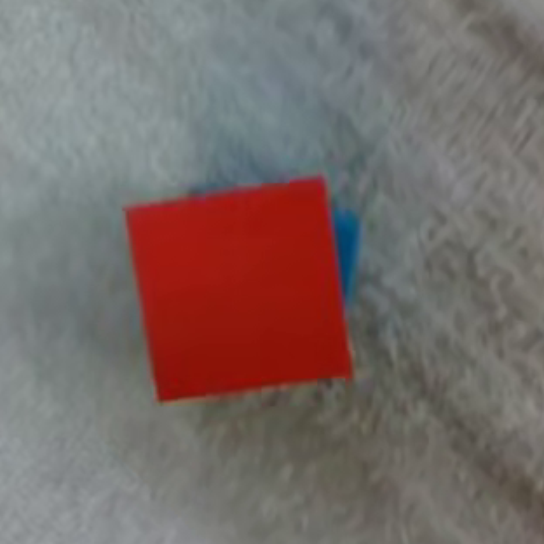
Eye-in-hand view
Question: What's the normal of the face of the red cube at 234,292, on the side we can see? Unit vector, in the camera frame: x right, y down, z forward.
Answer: (0.04, 0.17, -0.98)

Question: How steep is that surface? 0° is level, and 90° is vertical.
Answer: 0°

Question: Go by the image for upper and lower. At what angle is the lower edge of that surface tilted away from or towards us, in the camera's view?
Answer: away from us by 11°

